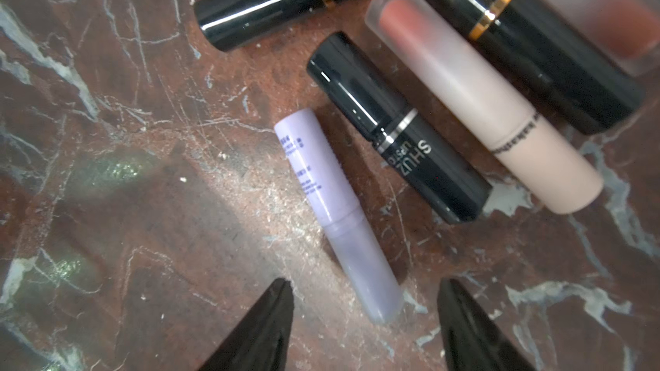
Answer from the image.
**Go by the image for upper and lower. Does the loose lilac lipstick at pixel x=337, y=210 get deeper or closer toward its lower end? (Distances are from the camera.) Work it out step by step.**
Ends: lower x=392, y=319; upper x=289, y=115
Axis, upper to lower (right, down, forward): (0.48, 0.87, 0.13)
Result: Deeper.

